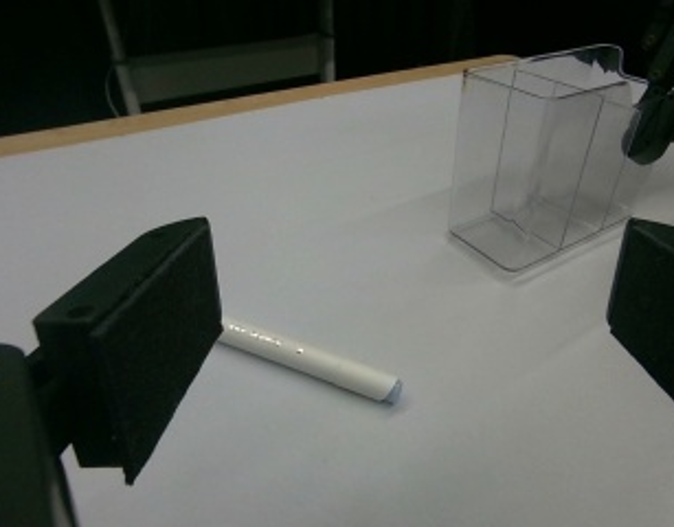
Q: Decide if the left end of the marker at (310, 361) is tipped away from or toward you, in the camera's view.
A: Away from me.
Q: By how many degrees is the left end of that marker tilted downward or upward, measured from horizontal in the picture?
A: Upward by 19°.
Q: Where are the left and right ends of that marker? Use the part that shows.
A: (218, 329) and (400, 392)
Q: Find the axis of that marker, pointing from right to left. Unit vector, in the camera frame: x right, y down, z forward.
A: x=-0.89, y=-0.25, z=0.38
